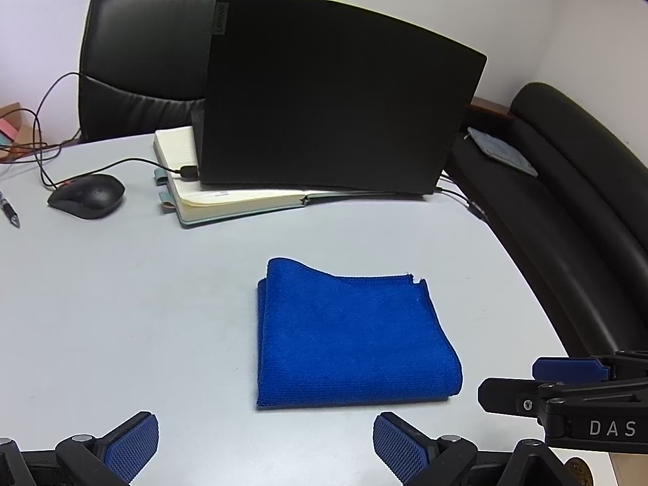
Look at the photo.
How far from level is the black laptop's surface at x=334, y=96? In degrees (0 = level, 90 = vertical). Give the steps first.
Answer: Normal (right, down, forward): [0.32, 0.66, -0.68]
Up: [0.20, -0.72, -0.66]
Result: 88 degrees
